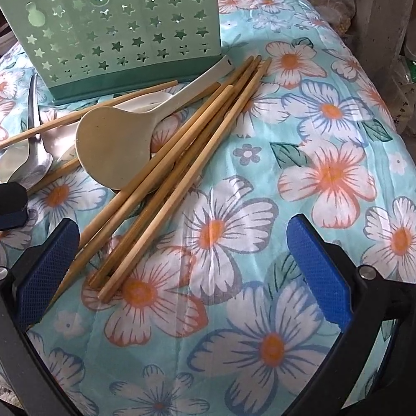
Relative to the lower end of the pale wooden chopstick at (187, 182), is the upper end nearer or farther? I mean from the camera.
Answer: farther
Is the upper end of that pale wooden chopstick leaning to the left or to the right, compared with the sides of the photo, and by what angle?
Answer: right by 35°
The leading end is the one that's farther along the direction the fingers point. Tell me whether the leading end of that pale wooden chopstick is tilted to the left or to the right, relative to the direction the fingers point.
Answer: right
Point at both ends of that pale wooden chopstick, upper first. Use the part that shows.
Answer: (268, 59) and (101, 300)
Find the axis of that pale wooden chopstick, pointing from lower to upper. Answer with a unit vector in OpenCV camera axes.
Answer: [0.50, -0.80, 0.32]
